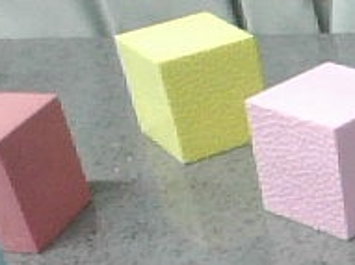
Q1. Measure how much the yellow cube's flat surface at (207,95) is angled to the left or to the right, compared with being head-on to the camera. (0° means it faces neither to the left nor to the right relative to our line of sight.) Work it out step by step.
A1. Normal (right, down, forward): (0.36, 0.28, -0.89)
Result: 24° to the right.

